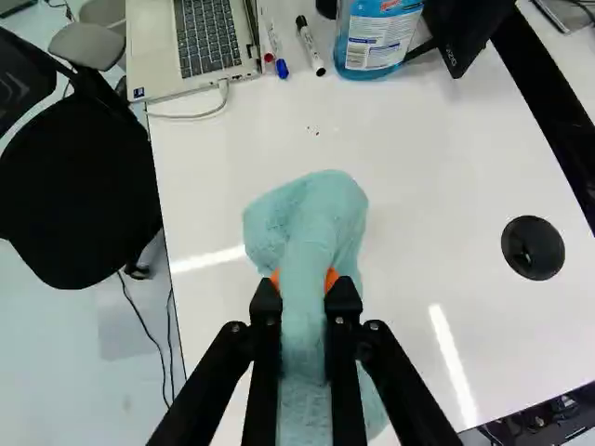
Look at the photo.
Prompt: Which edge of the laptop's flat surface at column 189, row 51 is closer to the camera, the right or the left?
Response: right

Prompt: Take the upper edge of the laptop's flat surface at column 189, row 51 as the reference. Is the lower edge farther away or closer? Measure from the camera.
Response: closer

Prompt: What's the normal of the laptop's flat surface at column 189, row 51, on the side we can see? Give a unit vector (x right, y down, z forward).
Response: (-0.08, -0.22, -0.97)

